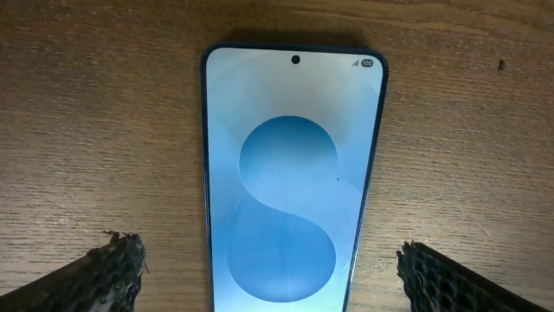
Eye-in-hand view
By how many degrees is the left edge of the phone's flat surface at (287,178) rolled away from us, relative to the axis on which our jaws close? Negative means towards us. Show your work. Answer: Normal (right, down, forward): [0.00, 0.33, -0.94]
Line between the fingertips: [1.00, 0.01, 0.00]
Result: 0
